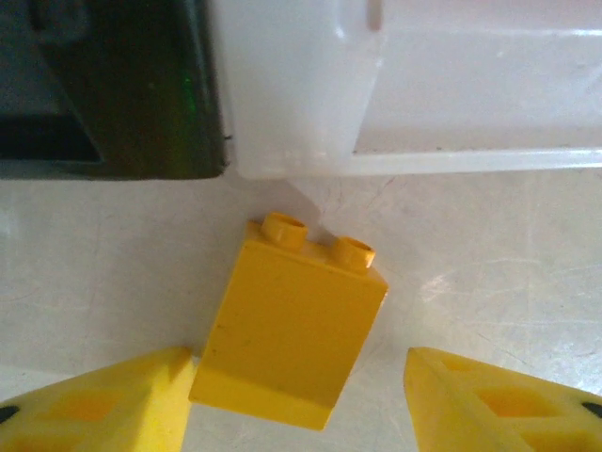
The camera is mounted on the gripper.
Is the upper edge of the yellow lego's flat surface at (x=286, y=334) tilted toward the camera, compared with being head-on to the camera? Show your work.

Normal (right, down, forward): x=0.12, y=0.27, z=-0.96
Result: yes

